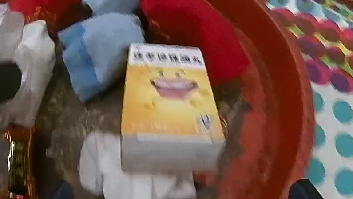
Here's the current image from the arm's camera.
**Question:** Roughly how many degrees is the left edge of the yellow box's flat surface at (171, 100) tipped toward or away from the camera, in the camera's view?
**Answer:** 11° toward

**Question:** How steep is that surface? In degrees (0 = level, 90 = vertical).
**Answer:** 17°

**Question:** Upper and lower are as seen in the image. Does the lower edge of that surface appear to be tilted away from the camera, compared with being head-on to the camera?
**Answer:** no

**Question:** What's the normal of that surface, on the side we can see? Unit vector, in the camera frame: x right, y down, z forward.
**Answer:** [0.14, -0.72, -0.68]

